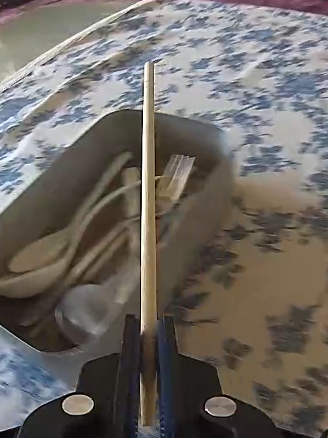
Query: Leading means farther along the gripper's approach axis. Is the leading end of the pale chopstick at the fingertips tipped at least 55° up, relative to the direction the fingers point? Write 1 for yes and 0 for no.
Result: 0
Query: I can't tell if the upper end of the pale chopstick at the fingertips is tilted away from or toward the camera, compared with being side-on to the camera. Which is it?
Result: away from the camera
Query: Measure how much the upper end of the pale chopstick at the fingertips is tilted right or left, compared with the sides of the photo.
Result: 0°
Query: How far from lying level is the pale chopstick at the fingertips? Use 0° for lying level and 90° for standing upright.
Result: 7°
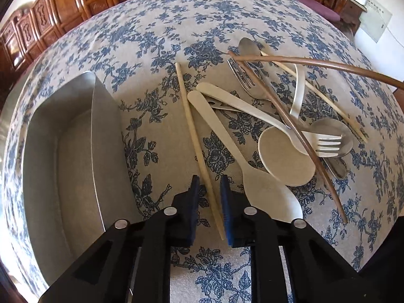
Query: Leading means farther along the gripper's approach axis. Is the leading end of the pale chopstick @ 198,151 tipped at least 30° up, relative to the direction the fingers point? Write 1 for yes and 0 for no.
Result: 1
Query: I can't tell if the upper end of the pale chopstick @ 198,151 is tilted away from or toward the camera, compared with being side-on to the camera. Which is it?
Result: away from the camera
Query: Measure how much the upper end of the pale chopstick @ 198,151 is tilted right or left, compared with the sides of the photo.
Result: 15° left
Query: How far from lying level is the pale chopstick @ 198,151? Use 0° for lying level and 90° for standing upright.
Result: 0°
